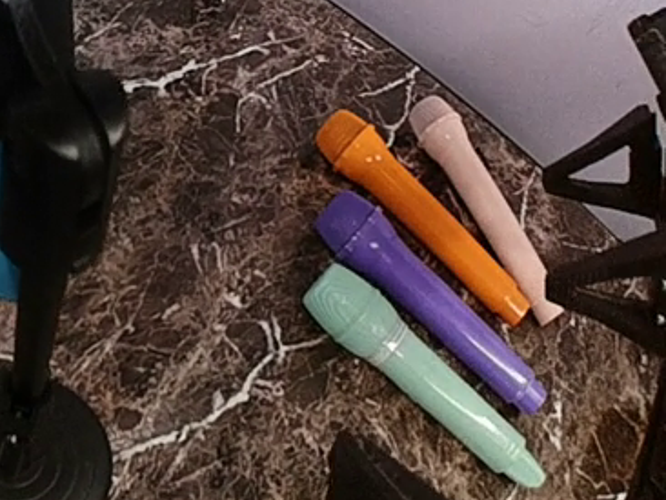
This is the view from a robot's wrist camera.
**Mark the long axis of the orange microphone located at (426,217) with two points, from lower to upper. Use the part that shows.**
(521,318) and (327,121)

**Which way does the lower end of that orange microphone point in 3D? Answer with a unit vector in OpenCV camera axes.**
x=0.71, y=0.70, z=0.04

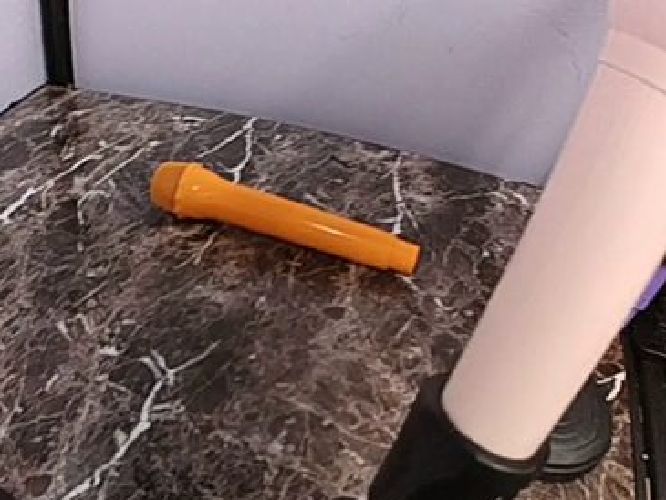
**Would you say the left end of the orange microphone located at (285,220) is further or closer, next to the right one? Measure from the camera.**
Further.

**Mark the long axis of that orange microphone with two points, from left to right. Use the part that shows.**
(152,181) and (417,263)

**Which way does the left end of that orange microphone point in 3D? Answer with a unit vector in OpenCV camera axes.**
x=-0.95, y=-0.30, z=0.08

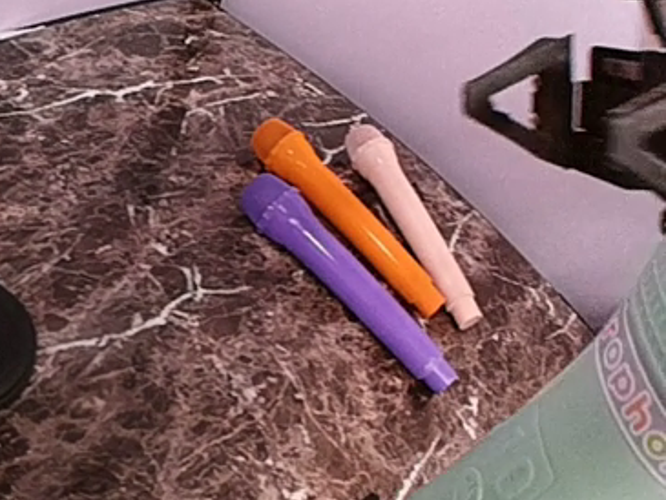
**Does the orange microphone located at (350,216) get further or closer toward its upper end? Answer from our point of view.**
Further.

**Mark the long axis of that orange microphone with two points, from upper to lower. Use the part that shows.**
(259,126) and (436,312)

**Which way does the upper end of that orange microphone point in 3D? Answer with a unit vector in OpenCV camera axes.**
x=-0.68, y=-0.72, z=0.13

